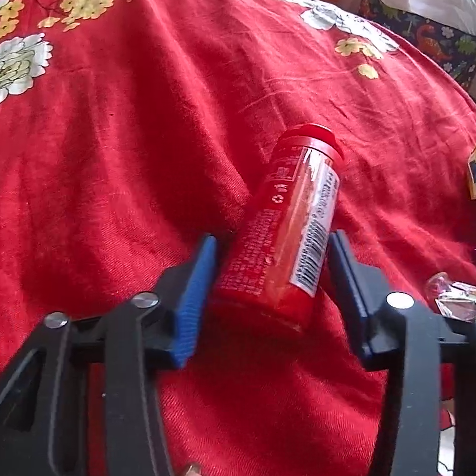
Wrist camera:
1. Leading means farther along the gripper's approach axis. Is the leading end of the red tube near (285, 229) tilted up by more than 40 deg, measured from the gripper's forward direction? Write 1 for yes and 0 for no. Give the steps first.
Ends: upper (314, 123); lower (255, 332)
Axis, lower to upper (right, down, forward): x=0.32, y=-0.81, z=0.49
Fingers: x=0.08, y=-0.47, z=0.88
Result: 0
